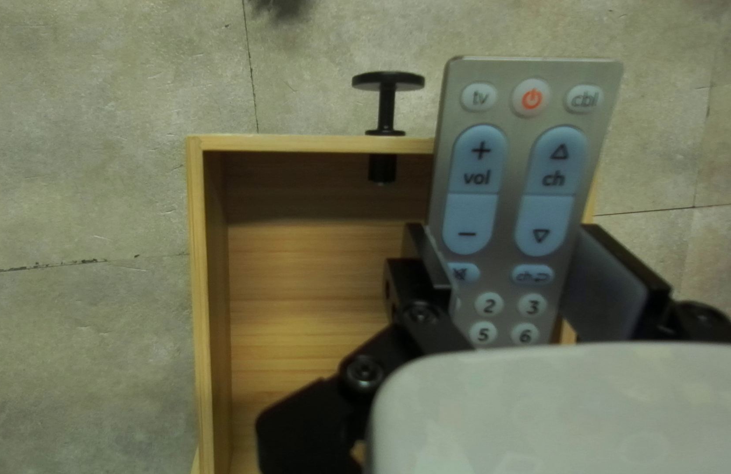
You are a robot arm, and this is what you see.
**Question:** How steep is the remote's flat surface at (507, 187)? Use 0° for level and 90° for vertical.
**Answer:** 10°.

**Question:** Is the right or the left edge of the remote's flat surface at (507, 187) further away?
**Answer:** Right.

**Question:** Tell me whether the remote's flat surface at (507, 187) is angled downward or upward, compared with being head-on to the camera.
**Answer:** Down.

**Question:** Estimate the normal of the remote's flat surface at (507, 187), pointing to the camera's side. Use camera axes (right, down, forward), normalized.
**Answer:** (0.08, 0.42, -0.91)

